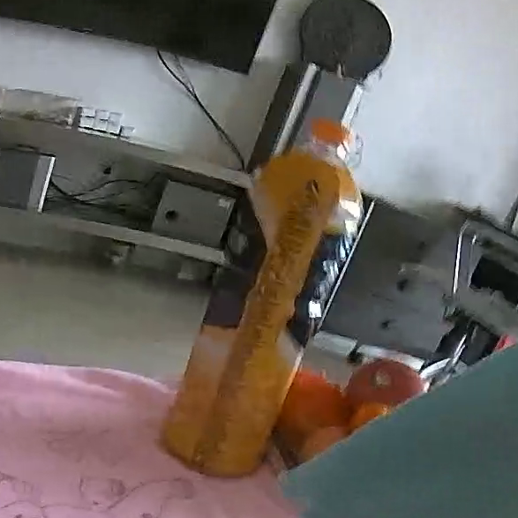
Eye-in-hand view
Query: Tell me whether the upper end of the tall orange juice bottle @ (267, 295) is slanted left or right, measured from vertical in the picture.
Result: Right.
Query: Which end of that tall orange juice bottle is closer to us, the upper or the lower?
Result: The upper end.
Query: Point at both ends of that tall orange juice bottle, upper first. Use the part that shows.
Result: (334, 122) and (203, 472)
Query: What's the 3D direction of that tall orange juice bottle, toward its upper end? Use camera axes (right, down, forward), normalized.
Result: x=0.33, y=-0.93, z=-0.12
